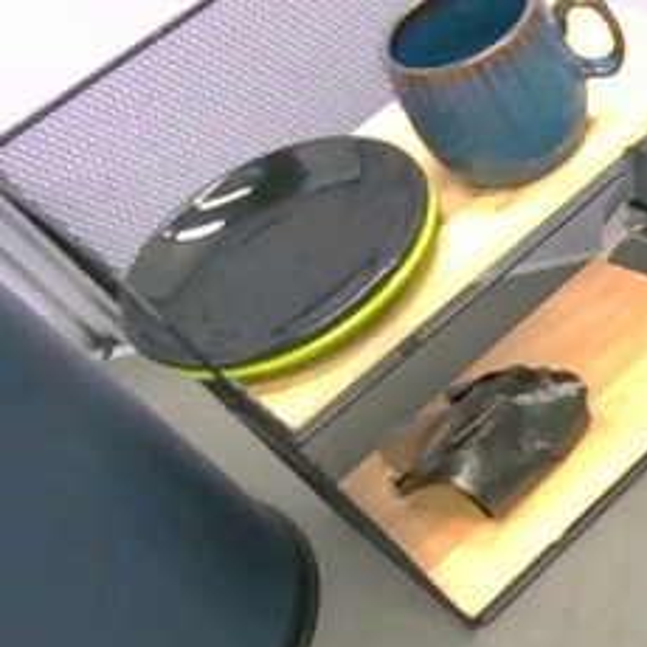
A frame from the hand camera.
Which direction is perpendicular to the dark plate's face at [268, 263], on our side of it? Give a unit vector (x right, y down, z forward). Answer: x=-0.49, y=-0.65, z=-0.58
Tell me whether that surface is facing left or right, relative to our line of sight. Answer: left
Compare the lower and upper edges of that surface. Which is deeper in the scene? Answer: upper
